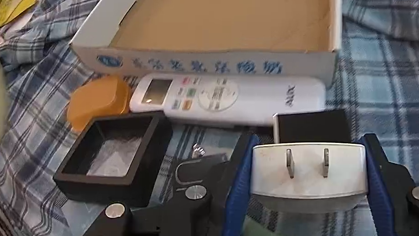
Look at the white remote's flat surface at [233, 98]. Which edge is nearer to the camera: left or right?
The right edge
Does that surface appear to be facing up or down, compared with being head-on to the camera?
Up
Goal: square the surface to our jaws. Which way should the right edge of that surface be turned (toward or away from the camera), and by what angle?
Turn it 1° away from the camera
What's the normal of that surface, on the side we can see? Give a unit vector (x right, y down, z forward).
x=-0.29, y=-0.51, z=-0.81
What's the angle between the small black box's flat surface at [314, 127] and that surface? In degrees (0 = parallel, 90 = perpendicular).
4°
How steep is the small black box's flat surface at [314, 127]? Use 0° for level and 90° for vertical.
3°
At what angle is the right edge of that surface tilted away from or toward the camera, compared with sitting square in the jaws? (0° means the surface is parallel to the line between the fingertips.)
1° away from the camera
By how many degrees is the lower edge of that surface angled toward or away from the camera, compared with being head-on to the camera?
32° toward the camera
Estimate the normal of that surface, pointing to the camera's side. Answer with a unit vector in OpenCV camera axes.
x=-0.25, y=-0.56, z=-0.79
